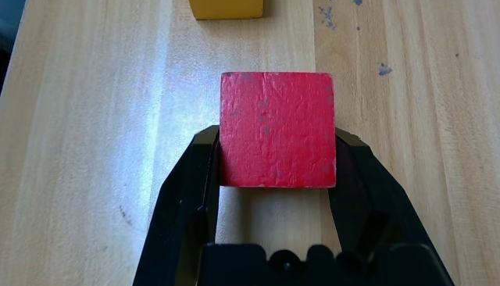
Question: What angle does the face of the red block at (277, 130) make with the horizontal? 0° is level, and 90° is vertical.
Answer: 7°

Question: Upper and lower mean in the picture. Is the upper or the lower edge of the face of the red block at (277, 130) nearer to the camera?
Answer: The lower edge

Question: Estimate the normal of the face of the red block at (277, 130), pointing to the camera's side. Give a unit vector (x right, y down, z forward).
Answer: x=-0.02, y=-0.12, z=-0.99

